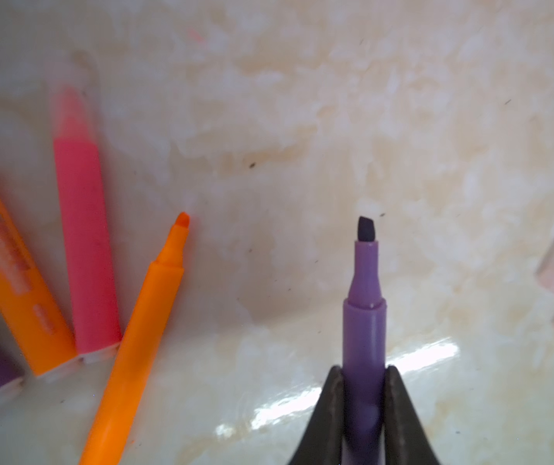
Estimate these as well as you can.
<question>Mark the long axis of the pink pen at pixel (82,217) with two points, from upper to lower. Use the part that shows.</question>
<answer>(62,59) and (101,360)</answer>
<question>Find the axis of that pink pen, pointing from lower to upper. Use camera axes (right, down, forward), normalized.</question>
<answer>[-0.16, -0.98, 0.09]</answer>
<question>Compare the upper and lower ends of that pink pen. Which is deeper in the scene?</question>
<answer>upper</answer>
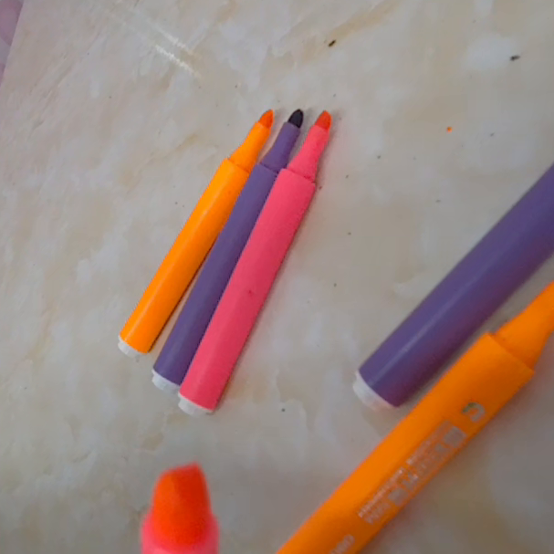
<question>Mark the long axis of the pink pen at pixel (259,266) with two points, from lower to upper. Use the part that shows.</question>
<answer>(190,414) and (329,113)</answer>
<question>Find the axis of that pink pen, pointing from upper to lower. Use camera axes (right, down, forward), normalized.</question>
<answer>[-0.44, 0.90, -0.01]</answer>
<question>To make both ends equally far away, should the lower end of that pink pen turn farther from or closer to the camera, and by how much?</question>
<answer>turn it 1 degree farther from the camera</answer>
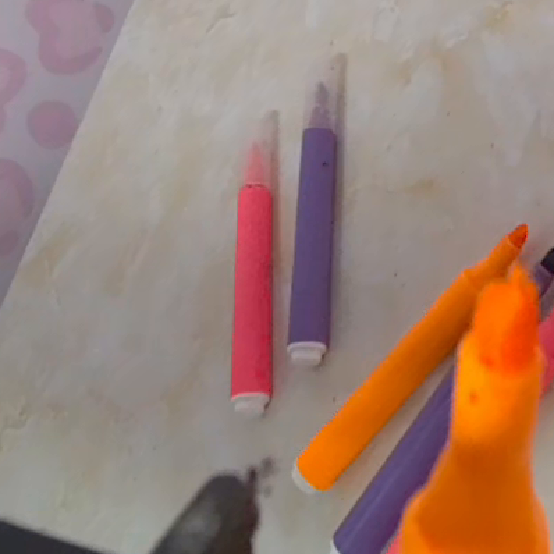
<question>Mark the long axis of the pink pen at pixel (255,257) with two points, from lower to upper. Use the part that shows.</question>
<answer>(248,414) and (260,112)</answer>
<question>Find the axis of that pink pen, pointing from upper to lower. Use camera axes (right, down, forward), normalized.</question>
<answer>[0.01, 0.85, -0.53]</answer>
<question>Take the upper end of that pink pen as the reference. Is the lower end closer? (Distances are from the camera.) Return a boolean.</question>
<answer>true</answer>
